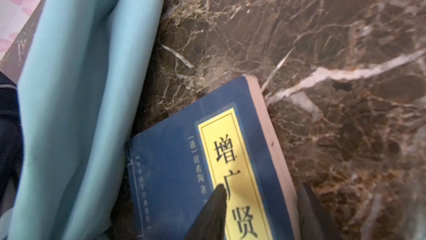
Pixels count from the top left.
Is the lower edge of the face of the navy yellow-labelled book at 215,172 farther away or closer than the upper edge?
Farther away.
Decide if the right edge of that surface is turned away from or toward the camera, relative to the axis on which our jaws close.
Toward the camera.
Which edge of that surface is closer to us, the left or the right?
The right edge.
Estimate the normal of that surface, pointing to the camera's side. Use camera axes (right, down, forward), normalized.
x=-0.64, y=0.10, z=-0.76
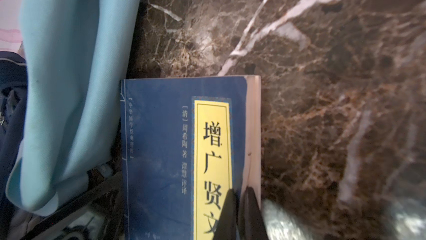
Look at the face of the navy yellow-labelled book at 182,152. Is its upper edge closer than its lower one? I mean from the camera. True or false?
True.
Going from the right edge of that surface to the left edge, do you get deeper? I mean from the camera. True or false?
True.
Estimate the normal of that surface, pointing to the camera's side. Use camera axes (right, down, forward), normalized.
x=-0.56, y=0.18, z=-0.81
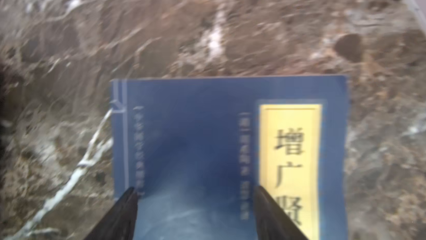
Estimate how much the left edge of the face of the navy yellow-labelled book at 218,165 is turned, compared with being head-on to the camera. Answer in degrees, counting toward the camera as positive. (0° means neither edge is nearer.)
4
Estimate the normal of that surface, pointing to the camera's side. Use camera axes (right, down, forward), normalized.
x=0.04, y=0.19, z=-0.98
